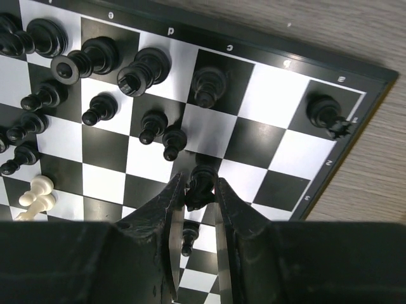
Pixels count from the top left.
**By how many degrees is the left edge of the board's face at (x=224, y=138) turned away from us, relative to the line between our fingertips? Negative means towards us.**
4

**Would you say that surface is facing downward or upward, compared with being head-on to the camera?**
down

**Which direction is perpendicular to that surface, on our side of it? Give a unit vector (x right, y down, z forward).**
x=-0.07, y=0.52, z=-0.85

